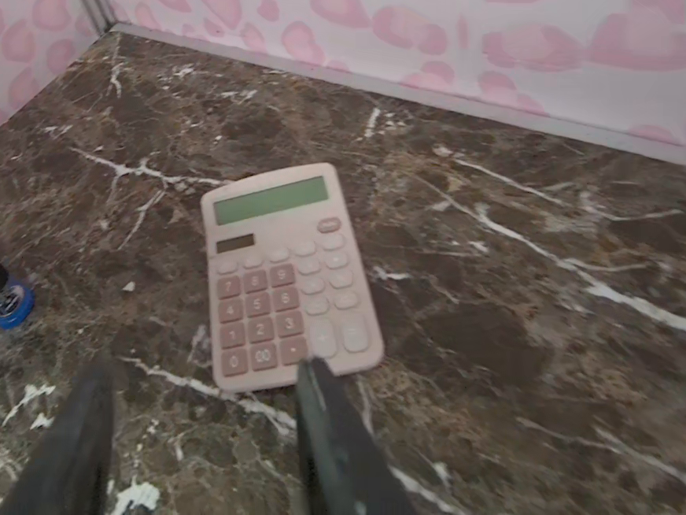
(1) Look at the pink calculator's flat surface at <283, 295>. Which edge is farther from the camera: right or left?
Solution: the left edge
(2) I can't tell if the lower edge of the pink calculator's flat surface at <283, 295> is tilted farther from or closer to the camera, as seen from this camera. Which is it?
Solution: closer to the camera
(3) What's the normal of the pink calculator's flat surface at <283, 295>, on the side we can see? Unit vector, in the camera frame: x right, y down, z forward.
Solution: (-0.13, -0.44, -0.89)
